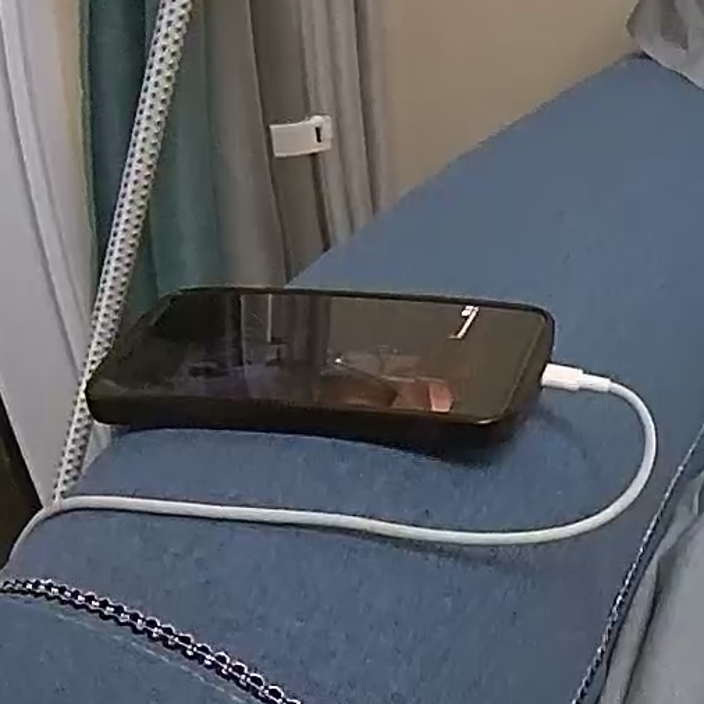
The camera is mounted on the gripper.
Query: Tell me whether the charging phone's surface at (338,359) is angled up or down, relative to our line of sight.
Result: Up
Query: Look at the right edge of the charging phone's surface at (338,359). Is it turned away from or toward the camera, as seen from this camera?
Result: Toward the camera
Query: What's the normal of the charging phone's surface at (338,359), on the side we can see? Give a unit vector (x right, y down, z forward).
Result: [-0.09, -0.84, -0.53]
